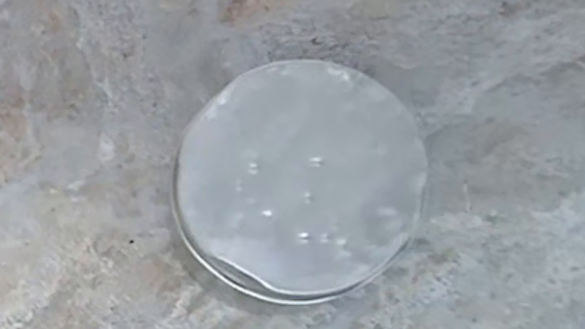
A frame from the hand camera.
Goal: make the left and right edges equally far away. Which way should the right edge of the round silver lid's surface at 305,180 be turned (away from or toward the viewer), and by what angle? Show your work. Normal (right, down, forward): x=0.08, y=-0.26, z=-0.96
Result: turn it 6° toward the viewer
